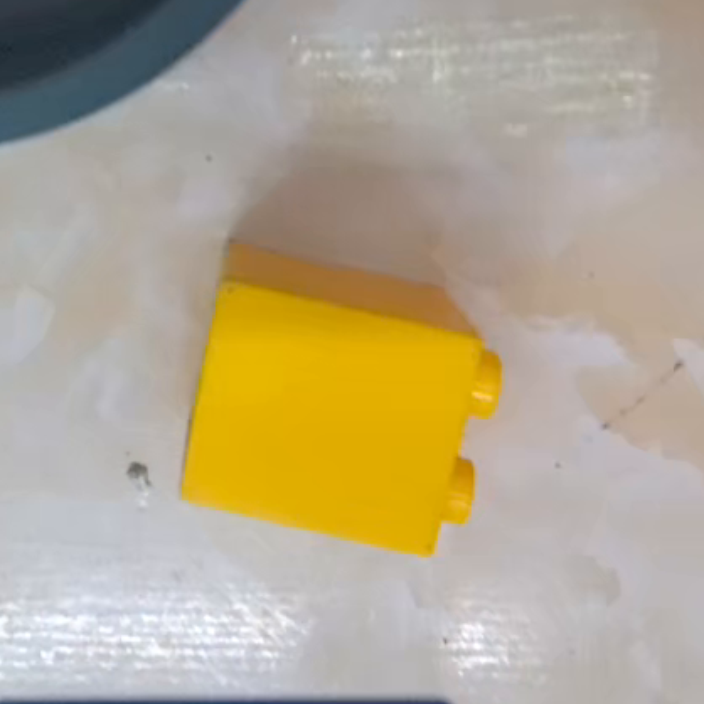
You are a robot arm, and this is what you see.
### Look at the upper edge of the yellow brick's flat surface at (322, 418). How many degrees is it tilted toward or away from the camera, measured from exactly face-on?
17 degrees toward

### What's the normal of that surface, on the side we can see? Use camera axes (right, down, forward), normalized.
x=0.09, y=0.24, z=-0.97

